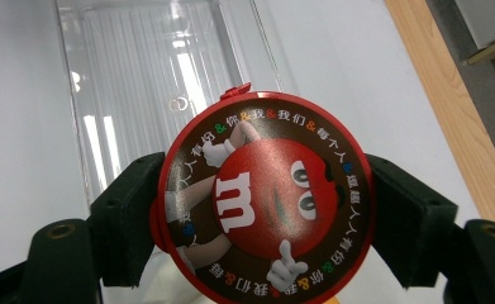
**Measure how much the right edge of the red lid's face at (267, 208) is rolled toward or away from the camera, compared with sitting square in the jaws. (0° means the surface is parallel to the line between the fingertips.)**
away from the camera by 2°

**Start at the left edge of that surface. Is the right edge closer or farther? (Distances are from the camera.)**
farther

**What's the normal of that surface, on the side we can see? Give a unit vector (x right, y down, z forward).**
[0.08, -0.10, -0.99]

